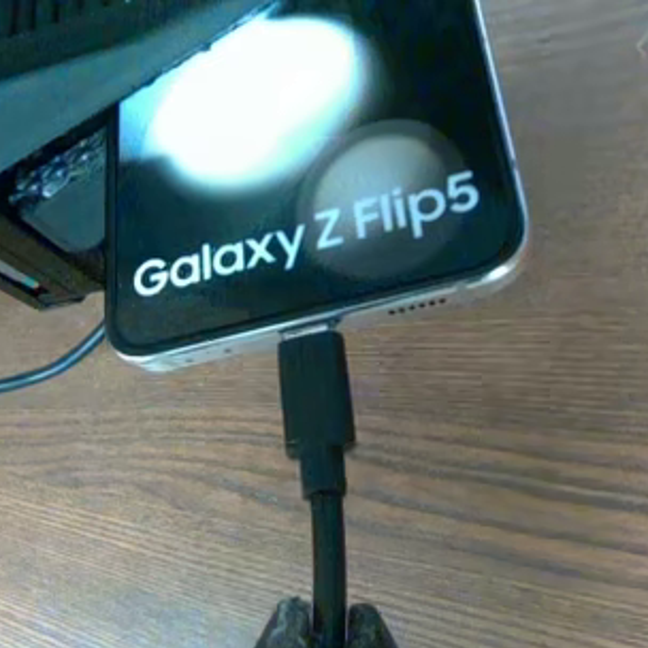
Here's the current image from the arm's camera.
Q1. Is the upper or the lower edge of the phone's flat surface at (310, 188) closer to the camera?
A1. lower

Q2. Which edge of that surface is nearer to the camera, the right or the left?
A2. right

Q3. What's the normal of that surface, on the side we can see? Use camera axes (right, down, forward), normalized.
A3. [-0.31, -0.29, -0.90]

